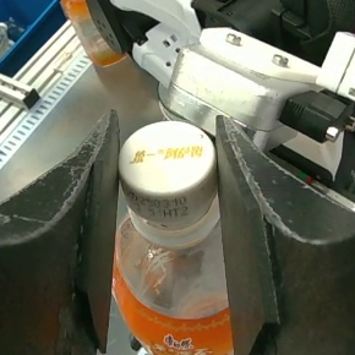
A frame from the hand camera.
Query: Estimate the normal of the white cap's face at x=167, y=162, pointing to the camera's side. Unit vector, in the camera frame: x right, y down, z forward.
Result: x=-0.12, y=-0.55, z=-0.83
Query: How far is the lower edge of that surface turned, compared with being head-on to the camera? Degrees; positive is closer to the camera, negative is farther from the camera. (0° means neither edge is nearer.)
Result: 35
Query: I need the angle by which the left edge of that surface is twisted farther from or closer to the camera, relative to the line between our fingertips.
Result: Farther from the camera by 7°
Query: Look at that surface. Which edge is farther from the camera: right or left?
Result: The left edge
